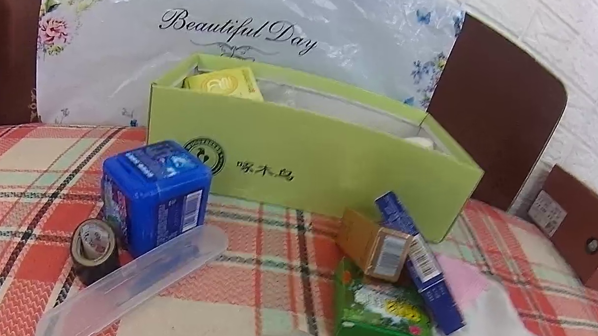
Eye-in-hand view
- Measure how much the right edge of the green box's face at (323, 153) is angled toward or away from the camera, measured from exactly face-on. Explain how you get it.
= Normal (right, down, forward): (0.03, 0.46, -0.89)
Result: 5° away
